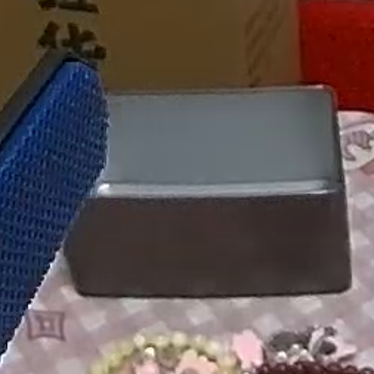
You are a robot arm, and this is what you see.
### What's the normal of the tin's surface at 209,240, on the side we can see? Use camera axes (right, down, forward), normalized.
(-0.08, 0.62, -0.78)

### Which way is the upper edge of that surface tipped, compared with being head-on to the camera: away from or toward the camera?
Toward the camera

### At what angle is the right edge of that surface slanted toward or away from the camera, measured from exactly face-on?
Toward the camera by 4 deg

